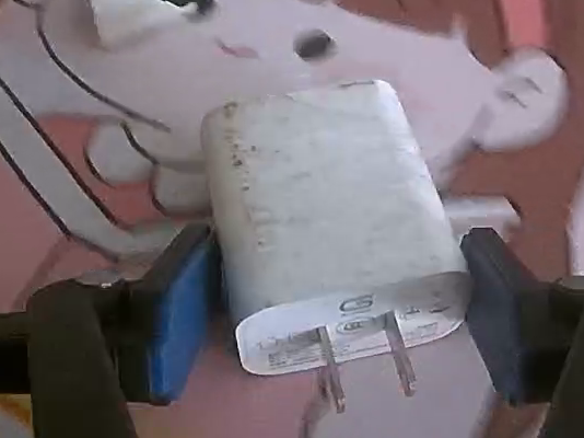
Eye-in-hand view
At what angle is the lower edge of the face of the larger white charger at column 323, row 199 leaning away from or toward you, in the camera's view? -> Toward by 39°
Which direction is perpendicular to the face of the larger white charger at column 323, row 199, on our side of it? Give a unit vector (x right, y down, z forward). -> x=-0.07, y=-0.61, z=-0.79
